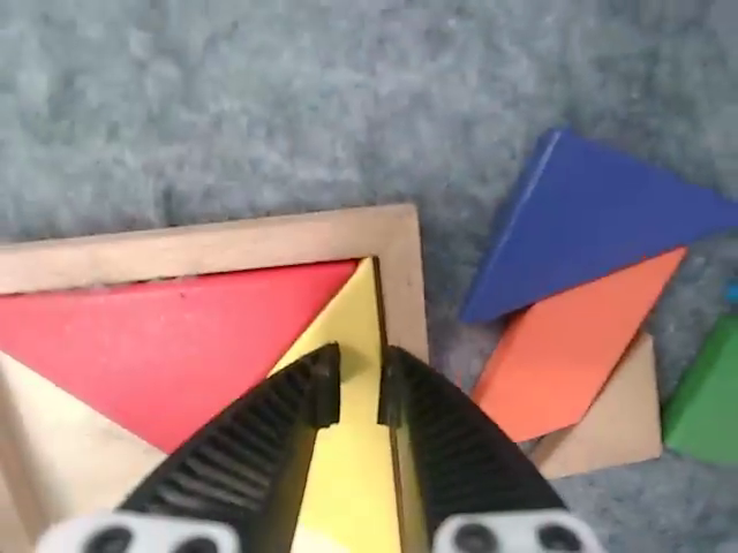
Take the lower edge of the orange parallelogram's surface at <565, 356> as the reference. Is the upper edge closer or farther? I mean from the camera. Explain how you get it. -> Normal (right, down, forward): x=-0.03, y=0.34, z=-0.94
Result: Closer
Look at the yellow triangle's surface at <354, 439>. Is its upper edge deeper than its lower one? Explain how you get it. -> Normal (right, down, forward): x=-0.01, y=0.33, z=-0.94
Result: No
